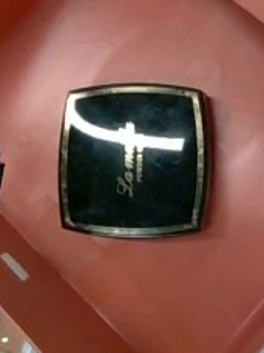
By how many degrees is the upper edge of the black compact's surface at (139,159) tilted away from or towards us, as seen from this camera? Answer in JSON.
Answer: {"direction": "away", "degrees": 3}
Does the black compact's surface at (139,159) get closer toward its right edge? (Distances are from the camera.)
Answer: Yes
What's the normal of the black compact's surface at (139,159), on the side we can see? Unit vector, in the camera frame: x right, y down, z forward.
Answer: [-0.25, -0.02, -0.97]
